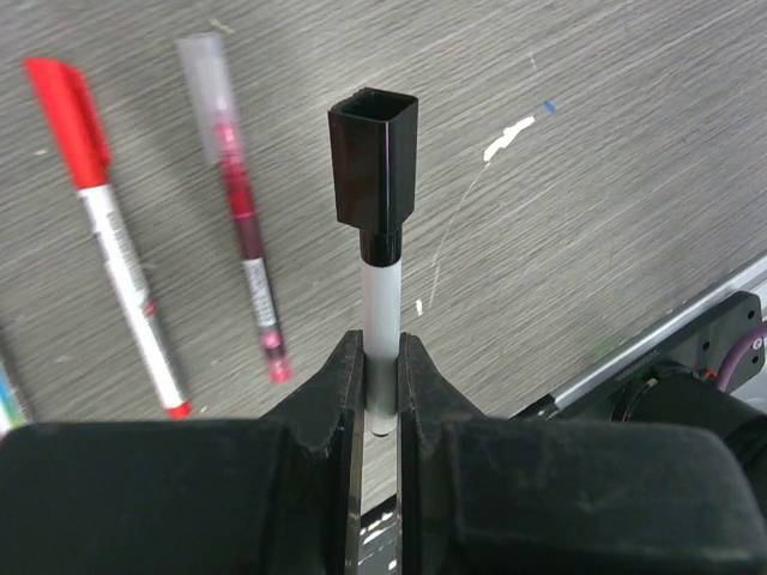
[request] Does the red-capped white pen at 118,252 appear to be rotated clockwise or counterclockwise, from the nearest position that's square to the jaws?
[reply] counterclockwise
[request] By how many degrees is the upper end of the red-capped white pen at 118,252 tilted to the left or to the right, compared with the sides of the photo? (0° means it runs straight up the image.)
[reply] 20° to the left
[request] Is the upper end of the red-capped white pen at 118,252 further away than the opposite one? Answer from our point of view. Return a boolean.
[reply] false
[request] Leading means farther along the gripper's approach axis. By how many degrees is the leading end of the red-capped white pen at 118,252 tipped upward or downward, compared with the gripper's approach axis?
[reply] 61° upward
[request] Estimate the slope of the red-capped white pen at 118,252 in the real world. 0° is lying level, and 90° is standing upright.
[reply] 0°
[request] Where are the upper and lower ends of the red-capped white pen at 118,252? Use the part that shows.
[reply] 49,57 and 178,419
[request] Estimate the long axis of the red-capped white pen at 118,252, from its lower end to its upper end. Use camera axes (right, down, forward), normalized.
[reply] [-0.14, -0.92, -0.36]
